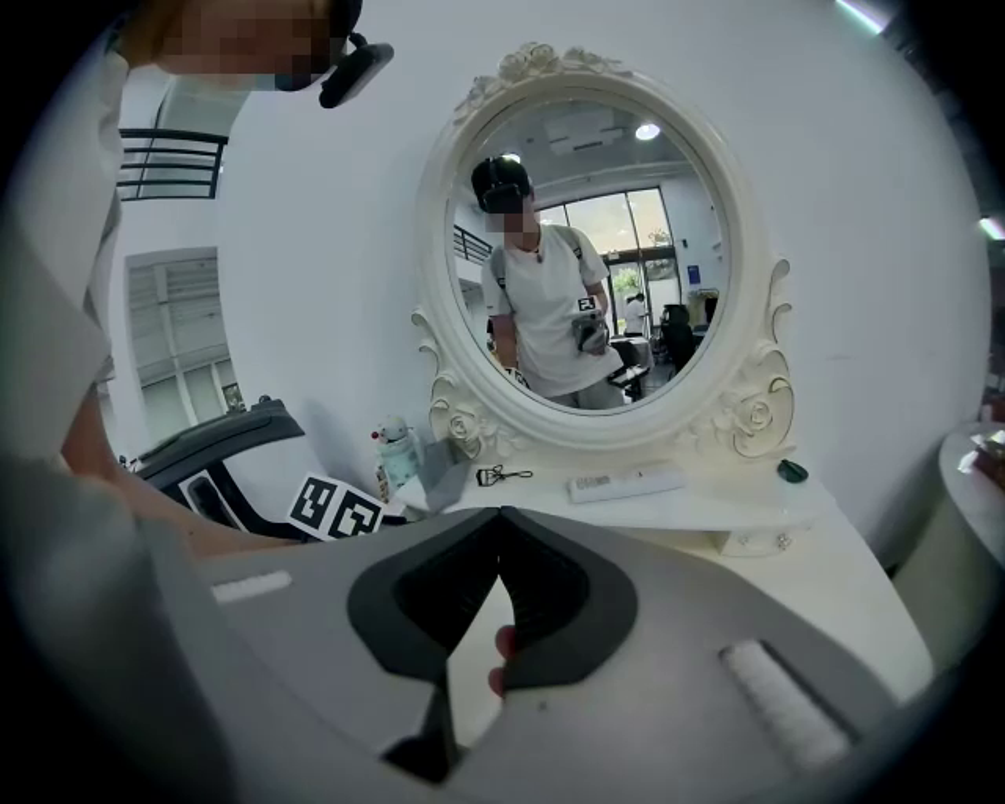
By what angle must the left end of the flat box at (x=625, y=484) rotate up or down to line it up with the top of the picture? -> Turn it 8 deg up.
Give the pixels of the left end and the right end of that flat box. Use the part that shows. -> (x=569, y=491) and (x=684, y=473)
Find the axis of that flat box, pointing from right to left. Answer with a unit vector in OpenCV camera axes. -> [-0.97, 0.13, 0.21]
